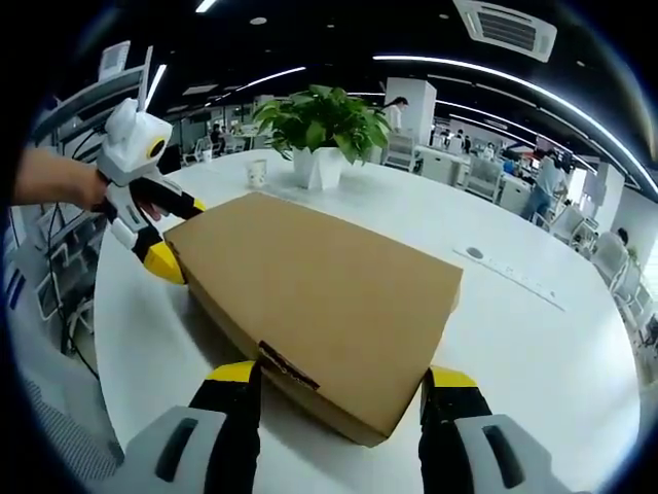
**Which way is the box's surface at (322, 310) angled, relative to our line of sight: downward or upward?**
Up

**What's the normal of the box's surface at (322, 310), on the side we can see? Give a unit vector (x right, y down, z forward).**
(0.02, -0.84, -0.55)

